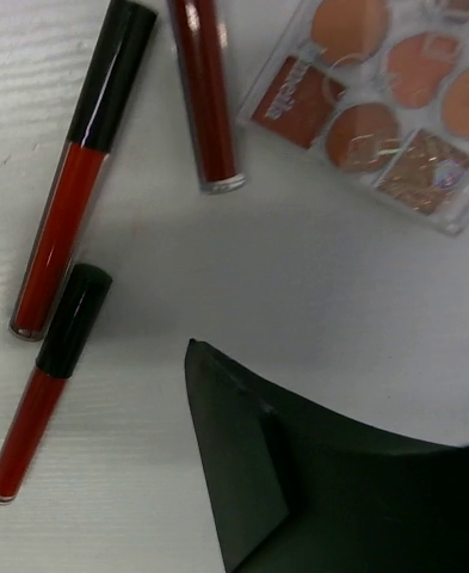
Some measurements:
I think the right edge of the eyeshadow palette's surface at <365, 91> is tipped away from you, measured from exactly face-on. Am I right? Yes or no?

yes

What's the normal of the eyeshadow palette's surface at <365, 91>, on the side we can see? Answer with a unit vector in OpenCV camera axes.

(0.11, 0.34, -0.93)

